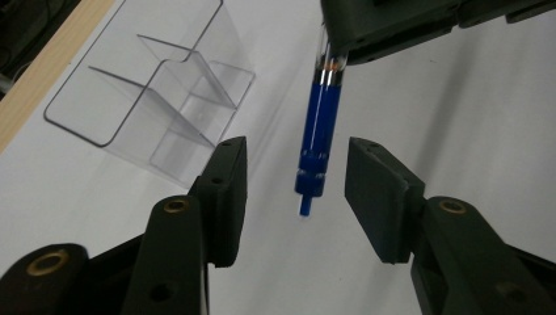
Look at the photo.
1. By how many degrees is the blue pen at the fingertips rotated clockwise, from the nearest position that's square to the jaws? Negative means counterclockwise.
9
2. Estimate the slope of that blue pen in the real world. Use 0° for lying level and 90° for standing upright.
24 deg
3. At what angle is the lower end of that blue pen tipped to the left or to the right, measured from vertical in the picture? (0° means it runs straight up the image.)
10 deg left
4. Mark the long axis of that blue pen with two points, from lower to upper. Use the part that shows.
(302, 216) and (337, 25)
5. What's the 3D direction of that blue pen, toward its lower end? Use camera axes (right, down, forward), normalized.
[-0.16, 0.98, 0.13]
